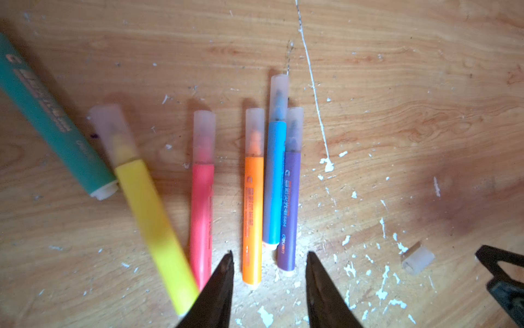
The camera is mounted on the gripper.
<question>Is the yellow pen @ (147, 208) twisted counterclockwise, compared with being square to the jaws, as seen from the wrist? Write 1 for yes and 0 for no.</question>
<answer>1</answer>
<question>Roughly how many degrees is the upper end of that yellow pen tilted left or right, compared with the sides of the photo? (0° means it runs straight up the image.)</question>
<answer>Left by 24 degrees.</answer>
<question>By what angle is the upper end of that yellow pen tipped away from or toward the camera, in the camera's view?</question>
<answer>Away by 4 degrees.</answer>
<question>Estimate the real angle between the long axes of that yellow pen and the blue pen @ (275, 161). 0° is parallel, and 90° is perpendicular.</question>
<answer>29 degrees.</answer>
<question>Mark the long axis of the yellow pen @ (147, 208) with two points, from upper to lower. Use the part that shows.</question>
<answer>(101, 105) and (191, 308)</answer>
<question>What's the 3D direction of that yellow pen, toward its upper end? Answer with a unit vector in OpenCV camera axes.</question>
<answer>(-0.44, -0.90, -0.01)</answer>
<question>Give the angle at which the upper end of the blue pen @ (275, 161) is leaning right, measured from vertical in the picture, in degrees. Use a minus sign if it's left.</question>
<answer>3</answer>
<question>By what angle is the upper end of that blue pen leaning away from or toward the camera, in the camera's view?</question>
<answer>Away by 1 degree.</answer>
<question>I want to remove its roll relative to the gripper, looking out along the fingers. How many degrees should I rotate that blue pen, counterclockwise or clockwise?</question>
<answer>Turn it counterclockwise by 4 degrees.</answer>
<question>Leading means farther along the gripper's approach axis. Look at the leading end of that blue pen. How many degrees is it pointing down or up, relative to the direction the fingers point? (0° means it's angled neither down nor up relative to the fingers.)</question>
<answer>Up by 62 degrees.</answer>
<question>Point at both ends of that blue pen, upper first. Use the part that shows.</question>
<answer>(280, 74) and (270, 249)</answer>
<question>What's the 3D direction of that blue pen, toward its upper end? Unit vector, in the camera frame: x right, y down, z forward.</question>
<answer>(0.06, -1.00, -0.01)</answer>
